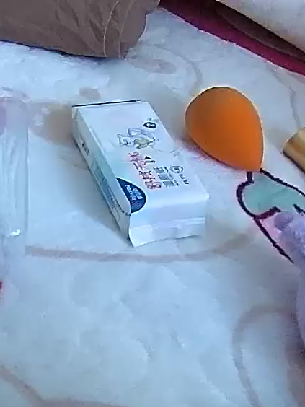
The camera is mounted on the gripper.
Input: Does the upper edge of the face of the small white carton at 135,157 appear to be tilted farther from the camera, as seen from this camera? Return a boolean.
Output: True
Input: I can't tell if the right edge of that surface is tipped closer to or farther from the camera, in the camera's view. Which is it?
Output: Farther.
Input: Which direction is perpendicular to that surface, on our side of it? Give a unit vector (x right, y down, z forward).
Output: (0.26, -0.70, -0.67)
